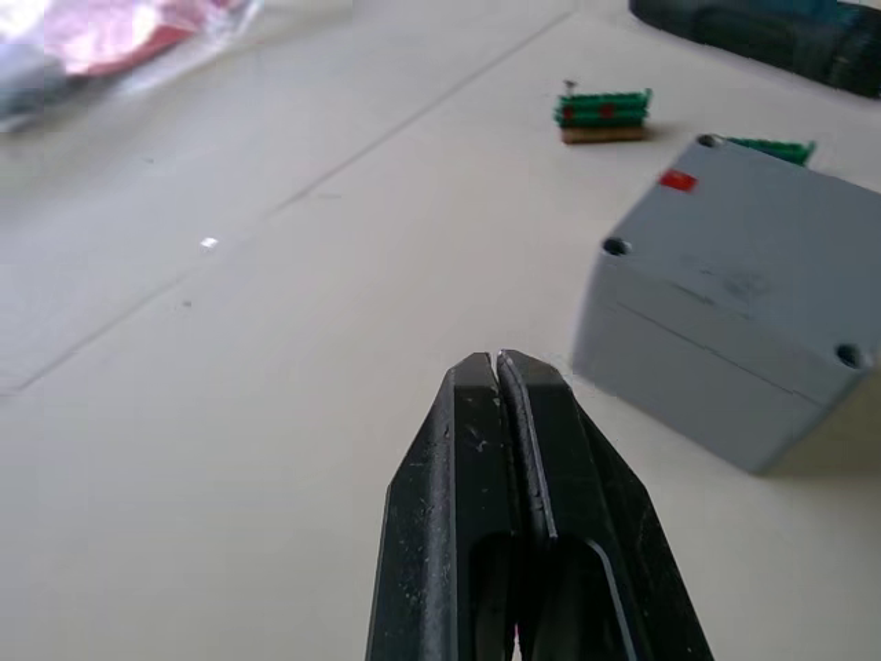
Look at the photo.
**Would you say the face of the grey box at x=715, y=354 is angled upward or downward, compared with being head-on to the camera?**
Downward.

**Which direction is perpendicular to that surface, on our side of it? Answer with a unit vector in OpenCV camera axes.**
x=-0.64, y=0.59, z=-0.49

